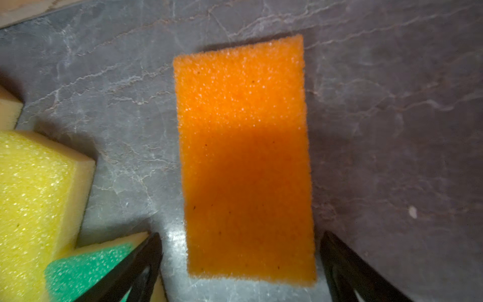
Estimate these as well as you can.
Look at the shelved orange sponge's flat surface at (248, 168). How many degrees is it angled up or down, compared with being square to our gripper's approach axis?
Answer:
Up by 26 degrees
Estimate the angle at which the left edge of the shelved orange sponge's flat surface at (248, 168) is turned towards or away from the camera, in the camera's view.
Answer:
Away from the camera by 7 degrees
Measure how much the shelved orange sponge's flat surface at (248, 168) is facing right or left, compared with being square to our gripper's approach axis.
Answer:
Left by 12 degrees
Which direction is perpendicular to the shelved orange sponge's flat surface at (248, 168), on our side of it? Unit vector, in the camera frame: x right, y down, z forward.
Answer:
x=-0.17, y=0.04, z=-0.99
